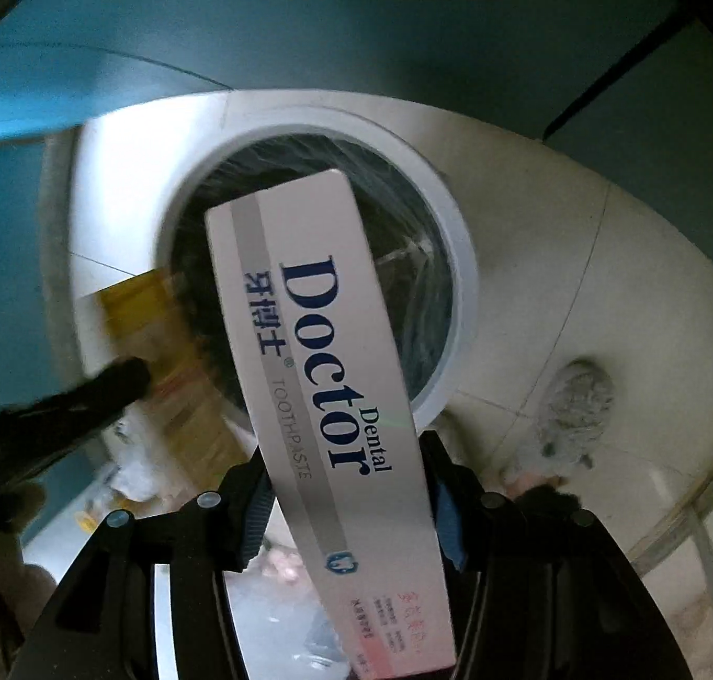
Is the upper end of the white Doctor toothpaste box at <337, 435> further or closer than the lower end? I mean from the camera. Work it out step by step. Ends: upper <277, 181>; lower <412, 678>
Axis, lower to upper (right, down, forward): [-0.23, -0.97, -0.08]
Result: closer
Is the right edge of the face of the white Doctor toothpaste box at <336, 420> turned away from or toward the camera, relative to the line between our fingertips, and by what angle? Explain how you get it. Normal (right, down, forward): [-0.02, 0.09, -1.00]
Line between the fingertips: [1.00, 0.00, 0.02]
Result: 2 deg toward the camera
